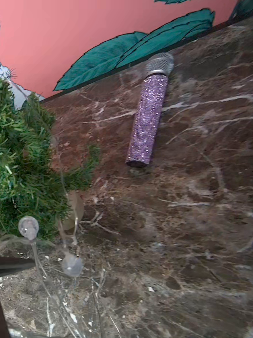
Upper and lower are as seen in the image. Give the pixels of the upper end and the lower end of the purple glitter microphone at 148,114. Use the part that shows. 164,52 and 135,167
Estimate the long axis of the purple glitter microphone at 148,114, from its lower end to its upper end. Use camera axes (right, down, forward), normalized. (0.19, -0.91, 0.36)
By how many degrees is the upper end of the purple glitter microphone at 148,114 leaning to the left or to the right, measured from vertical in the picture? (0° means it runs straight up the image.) 14 degrees to the right
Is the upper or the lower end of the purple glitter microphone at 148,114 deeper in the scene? The upper end
